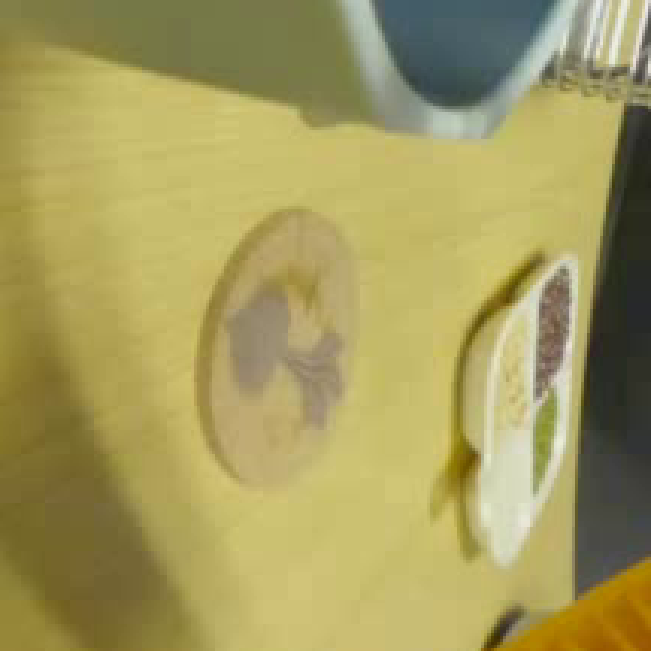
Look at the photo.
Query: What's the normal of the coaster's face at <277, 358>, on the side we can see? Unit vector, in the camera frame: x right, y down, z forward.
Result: [0.88, 0.19, -0.43]
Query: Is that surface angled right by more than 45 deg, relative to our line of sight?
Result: yes
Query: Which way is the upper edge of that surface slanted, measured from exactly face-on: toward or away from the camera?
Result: toward
